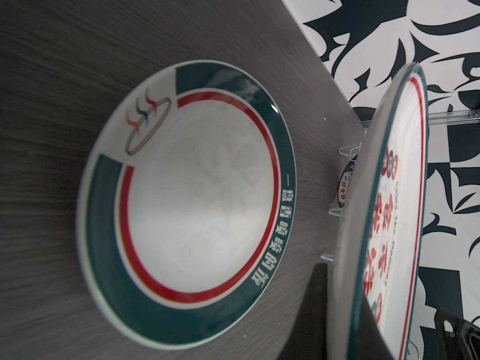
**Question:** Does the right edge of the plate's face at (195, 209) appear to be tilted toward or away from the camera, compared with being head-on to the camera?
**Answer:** Away

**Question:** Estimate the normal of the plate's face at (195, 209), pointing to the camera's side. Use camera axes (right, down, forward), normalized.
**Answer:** (0.76, 0.02, -0.65)

